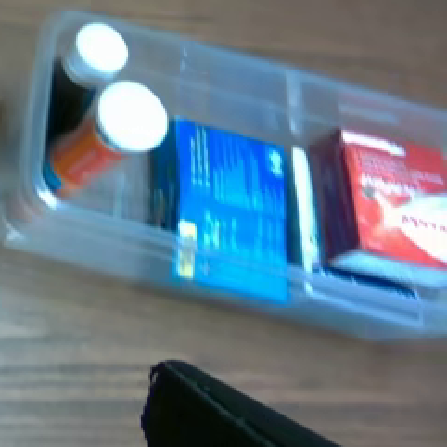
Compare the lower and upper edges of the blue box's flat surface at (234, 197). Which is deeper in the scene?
the upper edge
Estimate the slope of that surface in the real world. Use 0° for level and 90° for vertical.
1°
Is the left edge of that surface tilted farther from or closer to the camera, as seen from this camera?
closer to the camera
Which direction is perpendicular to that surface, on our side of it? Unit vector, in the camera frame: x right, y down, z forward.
x=0.60, y=-0.30, z=-0.74
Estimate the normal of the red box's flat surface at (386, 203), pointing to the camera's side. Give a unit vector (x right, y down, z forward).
x=0.59, y=-0.31, z=-0.74
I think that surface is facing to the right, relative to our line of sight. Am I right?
yes
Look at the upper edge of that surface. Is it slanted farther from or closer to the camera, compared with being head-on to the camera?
farther from the camera
